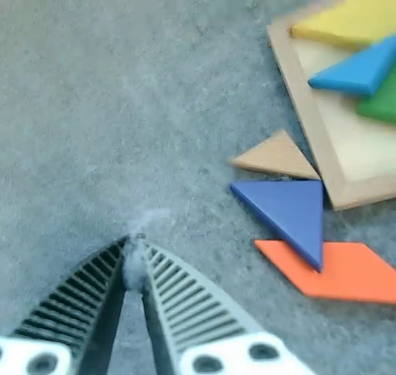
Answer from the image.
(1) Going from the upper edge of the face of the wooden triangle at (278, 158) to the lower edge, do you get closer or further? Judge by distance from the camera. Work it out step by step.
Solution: Normal (right, down, forward): (-0.32, -0.28, -0.91)
Result: closer
